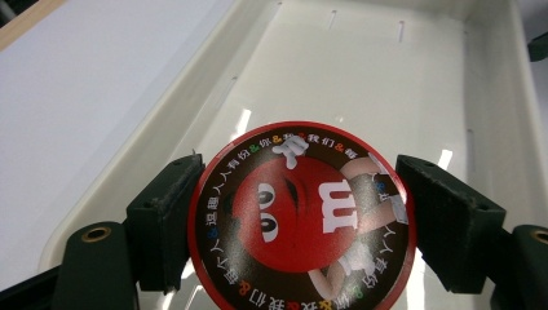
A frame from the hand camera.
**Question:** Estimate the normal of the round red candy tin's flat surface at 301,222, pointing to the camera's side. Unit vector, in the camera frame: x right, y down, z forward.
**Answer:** x=-0.01, y=-0.41, z=-0.91

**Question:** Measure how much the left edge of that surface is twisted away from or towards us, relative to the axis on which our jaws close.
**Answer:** 0°

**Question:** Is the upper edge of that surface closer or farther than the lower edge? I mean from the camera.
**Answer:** farther

